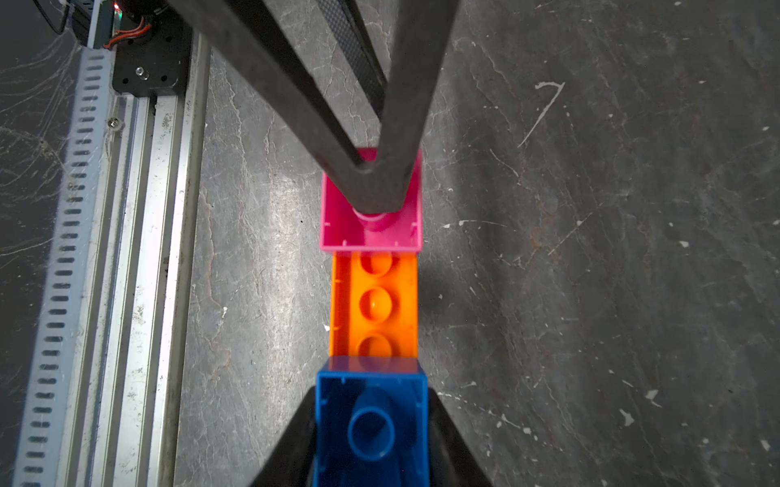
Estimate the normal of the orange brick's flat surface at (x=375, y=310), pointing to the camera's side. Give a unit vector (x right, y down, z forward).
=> [-0.04, -0.12, -0.99]
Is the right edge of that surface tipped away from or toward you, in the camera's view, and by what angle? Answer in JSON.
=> {"direction": "toward", "degrees": 5}
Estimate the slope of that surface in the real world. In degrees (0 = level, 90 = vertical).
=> 1 degree.
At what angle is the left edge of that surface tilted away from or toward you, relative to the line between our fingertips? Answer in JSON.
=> {"direction": "away", "degrees": 5}
